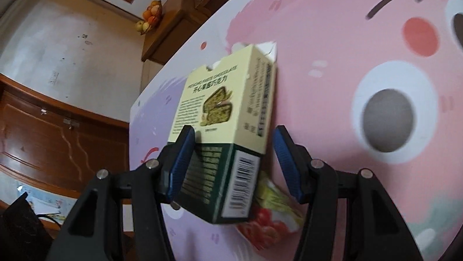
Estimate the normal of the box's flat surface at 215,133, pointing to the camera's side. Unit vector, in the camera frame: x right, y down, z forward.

x=-0.67, y=-0.33, z=-0.66

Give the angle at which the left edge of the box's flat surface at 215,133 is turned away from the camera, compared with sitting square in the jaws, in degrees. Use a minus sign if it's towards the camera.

42

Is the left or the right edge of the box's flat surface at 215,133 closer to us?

the right edge

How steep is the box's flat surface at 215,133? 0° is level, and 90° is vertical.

13 degrees

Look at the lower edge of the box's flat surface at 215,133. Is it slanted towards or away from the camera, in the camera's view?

towards the camera

